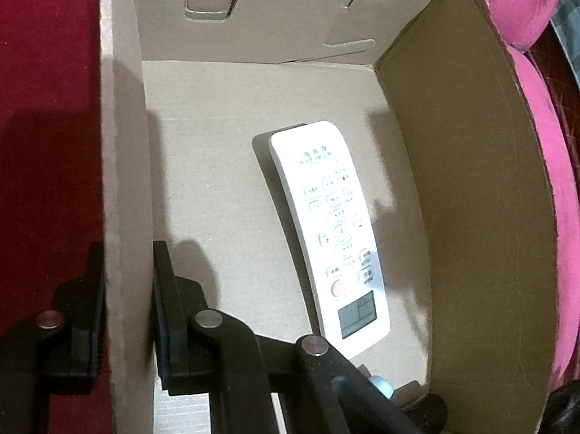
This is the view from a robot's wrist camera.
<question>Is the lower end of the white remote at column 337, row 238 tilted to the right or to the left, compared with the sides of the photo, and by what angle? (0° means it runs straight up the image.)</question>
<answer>13 deg to the right</answer>
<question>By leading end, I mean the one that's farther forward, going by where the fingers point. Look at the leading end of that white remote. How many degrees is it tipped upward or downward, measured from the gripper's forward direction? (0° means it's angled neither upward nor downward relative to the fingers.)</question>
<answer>60 deg upward</answer>
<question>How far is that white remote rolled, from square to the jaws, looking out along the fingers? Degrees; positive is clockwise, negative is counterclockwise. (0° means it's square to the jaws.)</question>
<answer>-15</answer>
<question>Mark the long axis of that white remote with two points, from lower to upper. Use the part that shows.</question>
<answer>column 356, row 357 and column 303, row 121</answer>
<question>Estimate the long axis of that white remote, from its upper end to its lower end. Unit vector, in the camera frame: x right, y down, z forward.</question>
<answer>x=0.27, y=0.96, z=0.03</answer>
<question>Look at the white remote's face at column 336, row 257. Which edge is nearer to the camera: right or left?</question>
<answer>The left edge</answer>
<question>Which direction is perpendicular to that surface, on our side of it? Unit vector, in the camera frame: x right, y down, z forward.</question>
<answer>x=0.44, y=-0.09, z=-0.89</answer>
